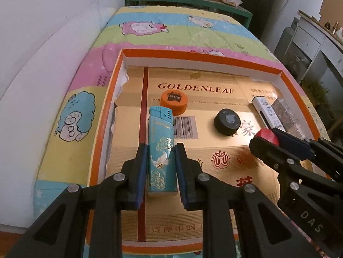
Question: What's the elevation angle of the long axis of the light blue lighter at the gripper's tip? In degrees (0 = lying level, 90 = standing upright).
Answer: 1°.

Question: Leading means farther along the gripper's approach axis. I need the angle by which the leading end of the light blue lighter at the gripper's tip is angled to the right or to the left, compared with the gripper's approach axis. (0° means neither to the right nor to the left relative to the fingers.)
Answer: Left by 2°.

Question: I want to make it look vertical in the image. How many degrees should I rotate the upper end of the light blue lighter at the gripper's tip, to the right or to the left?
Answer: Turn it right by 2°.

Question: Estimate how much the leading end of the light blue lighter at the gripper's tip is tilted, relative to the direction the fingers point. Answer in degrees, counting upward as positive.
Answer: 36

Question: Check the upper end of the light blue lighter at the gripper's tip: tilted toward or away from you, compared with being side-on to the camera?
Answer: Away.

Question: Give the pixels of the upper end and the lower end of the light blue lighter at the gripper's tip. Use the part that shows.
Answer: <159, 106> and <162, 196>

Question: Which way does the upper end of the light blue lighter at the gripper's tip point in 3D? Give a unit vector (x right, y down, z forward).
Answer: x=-0.07, y=-0.86, z=0.50

